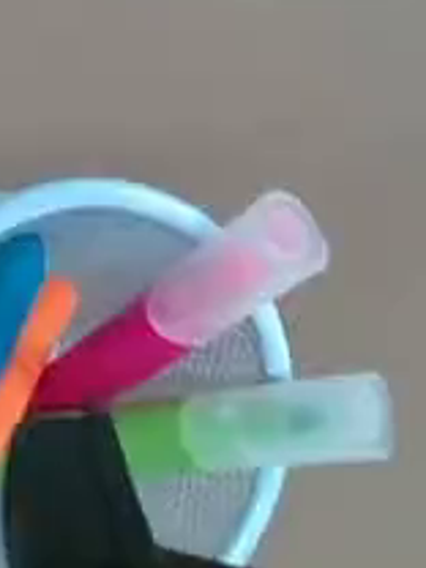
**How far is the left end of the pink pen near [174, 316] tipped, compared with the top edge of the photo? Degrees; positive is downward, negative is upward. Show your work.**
Ends: left [37, 412]; right [313, 217]
Result: 35

